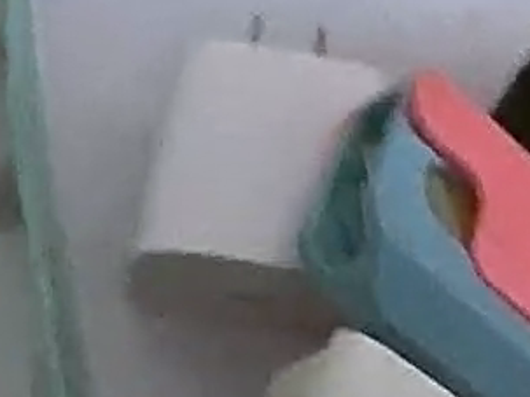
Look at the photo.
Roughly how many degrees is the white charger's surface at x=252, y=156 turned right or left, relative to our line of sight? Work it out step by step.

Normal (right, down, forward): (0.12, -0.51, -0.85)
Result: right by 8 degrees

